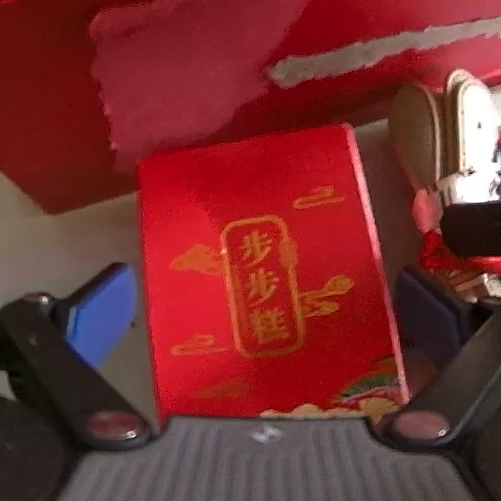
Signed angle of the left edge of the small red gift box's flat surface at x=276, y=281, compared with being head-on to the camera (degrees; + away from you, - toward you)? 3
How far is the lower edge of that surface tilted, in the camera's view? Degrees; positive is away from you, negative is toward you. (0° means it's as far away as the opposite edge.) -11
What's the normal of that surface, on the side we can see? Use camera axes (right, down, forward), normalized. (-0.10, -0.25, -0.96)
